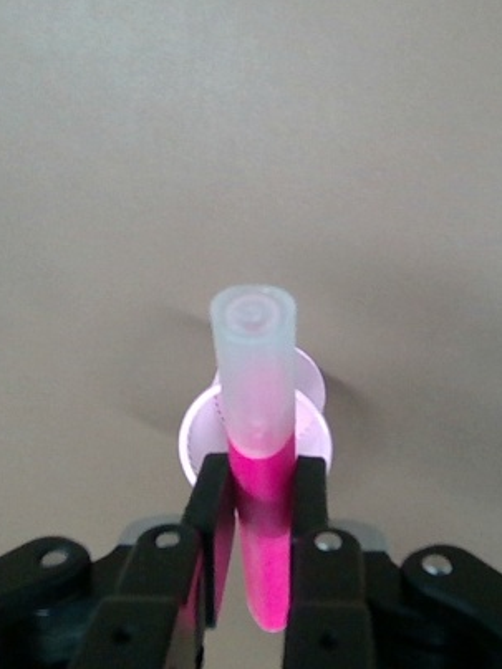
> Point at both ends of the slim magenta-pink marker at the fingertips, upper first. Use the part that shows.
(255, 285) and (271, 631)
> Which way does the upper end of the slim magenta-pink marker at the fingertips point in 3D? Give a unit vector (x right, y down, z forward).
x=-0.04, y=-0.73, z=-0.68
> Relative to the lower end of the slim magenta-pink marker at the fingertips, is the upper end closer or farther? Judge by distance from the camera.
Closer.
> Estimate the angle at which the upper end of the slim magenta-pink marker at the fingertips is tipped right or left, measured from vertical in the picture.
Left by 3 degrees.
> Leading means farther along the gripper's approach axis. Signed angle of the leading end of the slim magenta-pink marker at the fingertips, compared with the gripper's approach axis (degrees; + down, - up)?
57
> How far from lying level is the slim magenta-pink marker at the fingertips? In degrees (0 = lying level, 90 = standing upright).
29 degrees.
